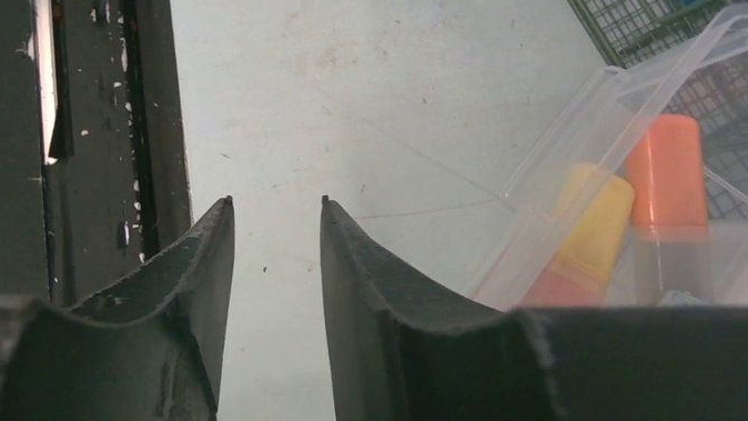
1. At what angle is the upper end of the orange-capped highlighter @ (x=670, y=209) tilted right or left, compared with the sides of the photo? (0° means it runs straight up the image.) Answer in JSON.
{"direction": "left", "degrees": 3}
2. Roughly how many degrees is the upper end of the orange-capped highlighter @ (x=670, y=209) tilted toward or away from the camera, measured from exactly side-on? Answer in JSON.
{"direction": "away", "degrees": 4}
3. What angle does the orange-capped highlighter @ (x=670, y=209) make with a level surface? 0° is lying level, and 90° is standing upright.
1 degree.
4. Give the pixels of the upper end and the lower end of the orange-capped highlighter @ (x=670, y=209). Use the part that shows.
(x=665, y=114) and (x=676, y=309)
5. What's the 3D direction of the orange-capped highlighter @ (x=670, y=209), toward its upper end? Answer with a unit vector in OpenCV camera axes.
(0.04, -1.00, 0.04)
